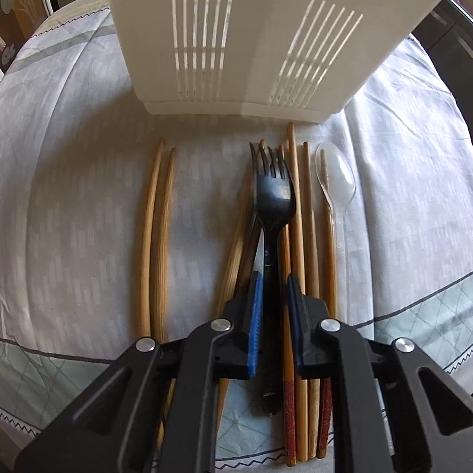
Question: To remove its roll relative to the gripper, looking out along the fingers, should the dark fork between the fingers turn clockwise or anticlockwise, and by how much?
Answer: turn it 1° anticlockwise

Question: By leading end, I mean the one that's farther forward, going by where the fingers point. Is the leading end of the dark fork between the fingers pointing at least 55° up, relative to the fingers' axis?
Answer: yes

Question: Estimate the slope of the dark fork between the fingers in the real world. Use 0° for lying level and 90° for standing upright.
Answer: 3°

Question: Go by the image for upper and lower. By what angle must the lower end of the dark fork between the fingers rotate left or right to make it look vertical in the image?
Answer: turn it 1° right

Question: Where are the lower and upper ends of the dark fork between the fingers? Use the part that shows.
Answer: (270, 414) and (274, 143)

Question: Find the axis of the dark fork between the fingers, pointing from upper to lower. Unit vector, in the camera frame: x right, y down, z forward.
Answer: (-0.03, 1.00, -0.08)

